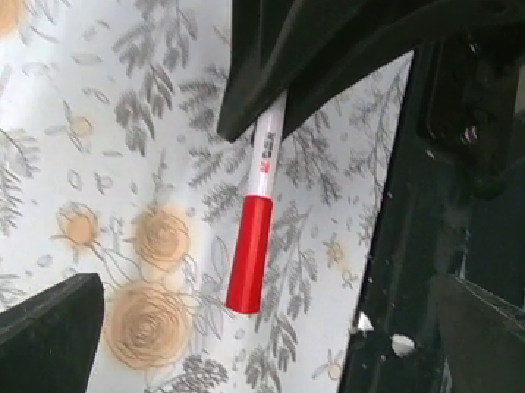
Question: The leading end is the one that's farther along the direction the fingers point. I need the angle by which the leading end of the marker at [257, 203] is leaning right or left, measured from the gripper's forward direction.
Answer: Right by 9 degrees

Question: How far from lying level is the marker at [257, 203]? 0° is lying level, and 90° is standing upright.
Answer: 5 degrees

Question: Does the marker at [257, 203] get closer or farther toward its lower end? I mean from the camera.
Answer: Closer

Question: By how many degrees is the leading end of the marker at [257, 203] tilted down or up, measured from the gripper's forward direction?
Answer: Up by 30 degrees

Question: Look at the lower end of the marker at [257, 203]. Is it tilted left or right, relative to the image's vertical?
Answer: Left

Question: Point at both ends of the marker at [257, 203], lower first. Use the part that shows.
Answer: [242, 313] and [273, 92]

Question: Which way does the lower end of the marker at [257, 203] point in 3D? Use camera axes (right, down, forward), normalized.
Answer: [-0.14, 0.97, -0.20]

